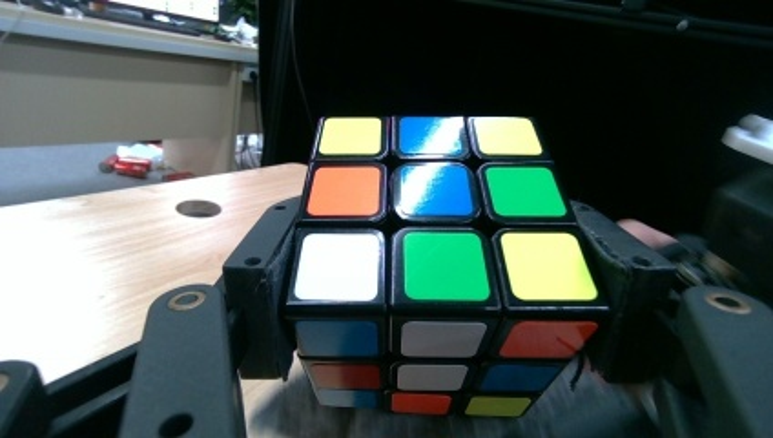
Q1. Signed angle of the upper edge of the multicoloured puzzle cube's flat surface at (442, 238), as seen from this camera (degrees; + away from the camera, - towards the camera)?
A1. 36

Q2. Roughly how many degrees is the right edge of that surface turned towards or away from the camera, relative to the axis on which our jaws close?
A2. Towards the camera by 1 degree

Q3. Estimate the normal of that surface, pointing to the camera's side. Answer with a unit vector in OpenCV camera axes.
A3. (-0.01, -0.62, -0.79)

